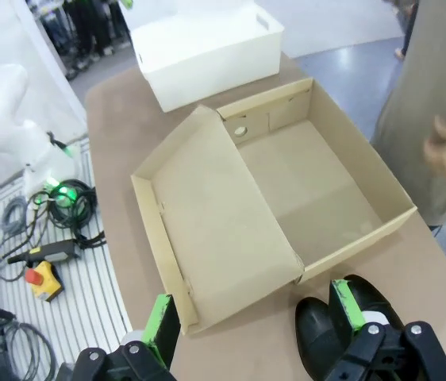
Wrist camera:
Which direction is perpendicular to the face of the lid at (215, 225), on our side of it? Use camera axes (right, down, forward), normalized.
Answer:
(-0.65, -0.17, -0.74)
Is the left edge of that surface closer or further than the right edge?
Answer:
Further.
